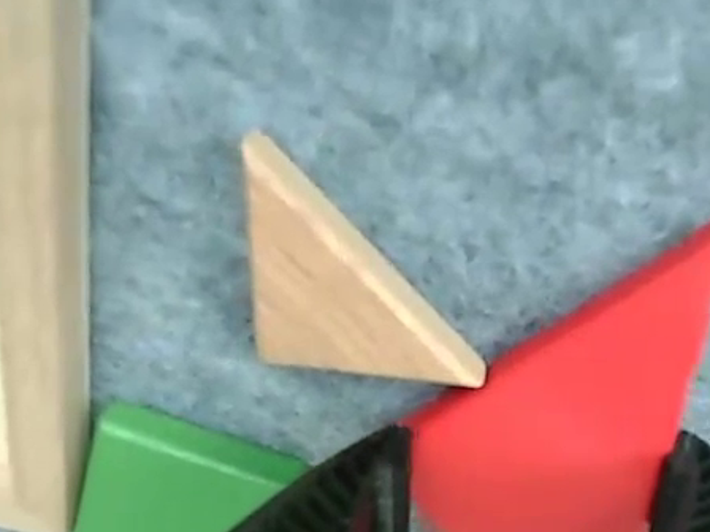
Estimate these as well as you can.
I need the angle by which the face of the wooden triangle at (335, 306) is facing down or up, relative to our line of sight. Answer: down by 28 deg
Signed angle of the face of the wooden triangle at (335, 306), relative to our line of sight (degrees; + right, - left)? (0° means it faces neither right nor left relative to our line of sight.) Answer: -14
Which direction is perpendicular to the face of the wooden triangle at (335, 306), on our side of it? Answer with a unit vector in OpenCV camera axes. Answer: [-0.20, 0.41, -0.89]
